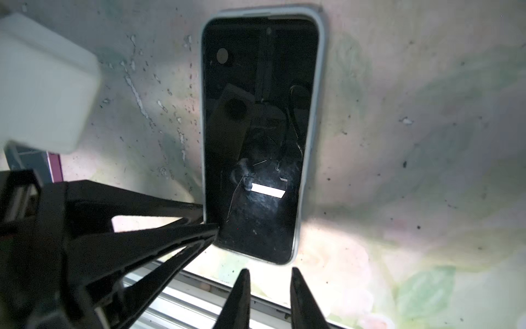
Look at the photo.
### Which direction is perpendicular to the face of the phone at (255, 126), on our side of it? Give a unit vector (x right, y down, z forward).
[-0.27, 0.24, -0.93]

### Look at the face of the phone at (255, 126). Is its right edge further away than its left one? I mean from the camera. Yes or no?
No

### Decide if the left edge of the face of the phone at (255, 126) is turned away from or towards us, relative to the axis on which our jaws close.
Away

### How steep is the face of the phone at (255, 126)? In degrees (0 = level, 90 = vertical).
1 degree

